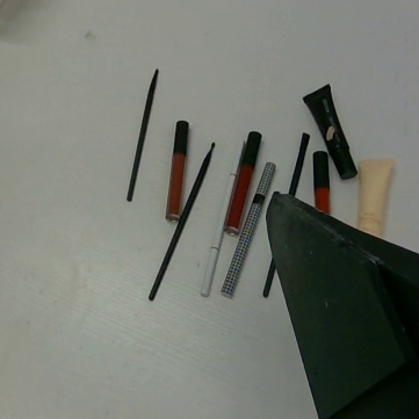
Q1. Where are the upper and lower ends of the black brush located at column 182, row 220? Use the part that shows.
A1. column 214, row 143 and column 150, row 300

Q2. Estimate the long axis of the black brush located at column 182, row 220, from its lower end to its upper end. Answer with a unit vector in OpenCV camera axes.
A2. x=0.34, y=-0.86, z=0.37

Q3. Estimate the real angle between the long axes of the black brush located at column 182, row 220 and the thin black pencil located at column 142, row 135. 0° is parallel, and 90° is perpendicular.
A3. 14 degrees

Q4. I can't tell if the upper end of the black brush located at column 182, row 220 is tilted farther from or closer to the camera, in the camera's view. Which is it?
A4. Farther

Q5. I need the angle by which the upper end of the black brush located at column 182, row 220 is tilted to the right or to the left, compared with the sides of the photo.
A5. Right by 22 degrees

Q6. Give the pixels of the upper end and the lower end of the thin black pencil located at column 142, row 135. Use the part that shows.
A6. column 156, row 68 and column 128, row 201

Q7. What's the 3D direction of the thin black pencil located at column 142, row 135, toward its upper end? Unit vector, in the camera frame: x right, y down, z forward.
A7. x=0.11, y=-0.91, z=0.40

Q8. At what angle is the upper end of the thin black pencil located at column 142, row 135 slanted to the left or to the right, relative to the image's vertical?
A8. Right by 12 degrees

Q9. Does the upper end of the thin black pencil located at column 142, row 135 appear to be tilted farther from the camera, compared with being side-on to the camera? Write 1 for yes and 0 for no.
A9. 1

